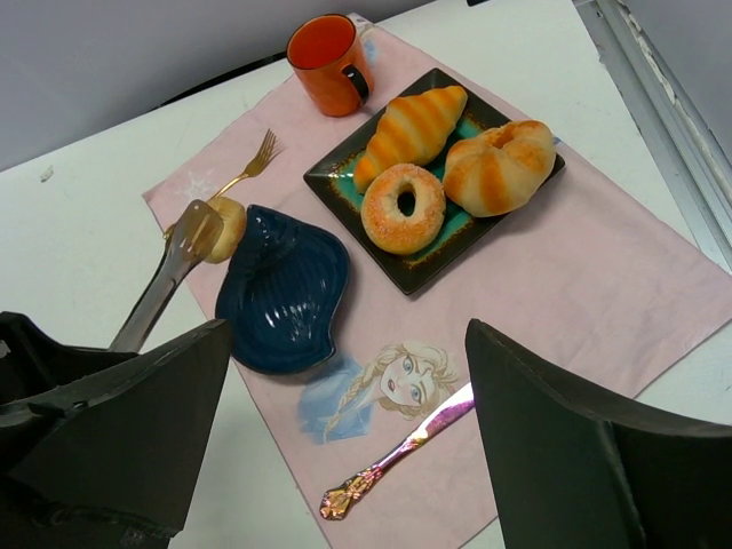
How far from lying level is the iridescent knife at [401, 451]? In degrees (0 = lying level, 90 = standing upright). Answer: 0 deg
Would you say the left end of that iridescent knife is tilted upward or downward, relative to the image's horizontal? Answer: down
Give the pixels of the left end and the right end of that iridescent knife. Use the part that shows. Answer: [321, 517] and [475, 389]
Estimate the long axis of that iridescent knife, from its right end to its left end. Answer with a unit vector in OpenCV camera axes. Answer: [-0.77, 0.64, 0.00]
